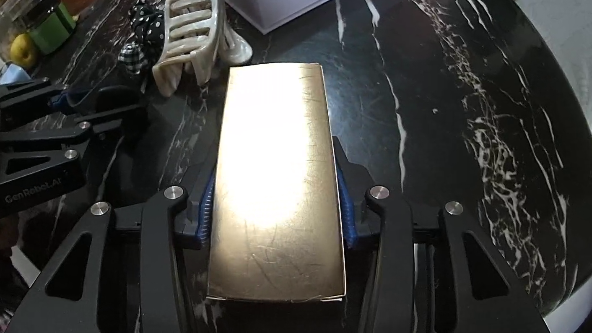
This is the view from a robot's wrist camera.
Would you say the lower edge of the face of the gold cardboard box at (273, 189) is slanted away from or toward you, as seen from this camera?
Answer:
Toward.
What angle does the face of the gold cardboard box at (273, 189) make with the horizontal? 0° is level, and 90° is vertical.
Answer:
6°.
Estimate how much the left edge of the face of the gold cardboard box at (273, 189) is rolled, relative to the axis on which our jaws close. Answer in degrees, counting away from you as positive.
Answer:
4
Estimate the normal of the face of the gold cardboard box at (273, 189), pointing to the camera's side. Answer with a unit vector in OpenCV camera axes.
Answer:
(0.00, -0.35, -0.94)
